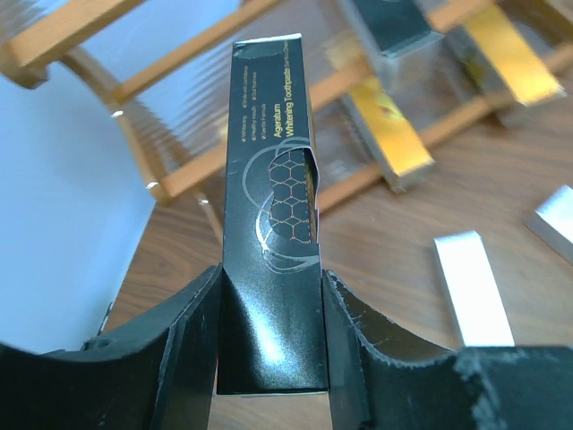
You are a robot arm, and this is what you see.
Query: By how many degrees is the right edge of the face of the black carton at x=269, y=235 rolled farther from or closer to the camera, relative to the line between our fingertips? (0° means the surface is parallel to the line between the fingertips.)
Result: Closer to the camera by 7°.
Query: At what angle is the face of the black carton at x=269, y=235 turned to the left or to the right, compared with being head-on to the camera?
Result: To the left by 11°.
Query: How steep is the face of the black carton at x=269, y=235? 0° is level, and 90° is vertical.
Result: 13°.
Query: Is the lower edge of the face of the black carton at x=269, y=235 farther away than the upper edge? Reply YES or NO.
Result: NO
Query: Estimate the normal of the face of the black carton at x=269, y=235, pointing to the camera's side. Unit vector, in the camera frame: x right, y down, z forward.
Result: x=-0.12, y=-0.45, z=-0.88
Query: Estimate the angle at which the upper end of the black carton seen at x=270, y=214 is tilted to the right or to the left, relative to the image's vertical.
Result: 0°.
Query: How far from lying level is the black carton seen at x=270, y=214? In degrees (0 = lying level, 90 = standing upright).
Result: 11°.
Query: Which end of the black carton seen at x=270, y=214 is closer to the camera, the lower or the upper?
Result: The lower end.
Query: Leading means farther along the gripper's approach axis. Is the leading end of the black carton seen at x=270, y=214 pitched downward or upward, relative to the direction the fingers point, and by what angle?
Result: Upward by 15°.
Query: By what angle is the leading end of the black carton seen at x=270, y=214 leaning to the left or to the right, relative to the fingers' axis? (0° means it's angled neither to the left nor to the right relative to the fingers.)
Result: To the left by 2°.
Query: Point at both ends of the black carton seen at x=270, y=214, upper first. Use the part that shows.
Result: x=270, y=34 and x=271, y=393
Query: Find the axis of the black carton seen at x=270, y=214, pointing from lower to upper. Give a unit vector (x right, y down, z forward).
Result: x=-0.02, y=-0.89, z=0.46
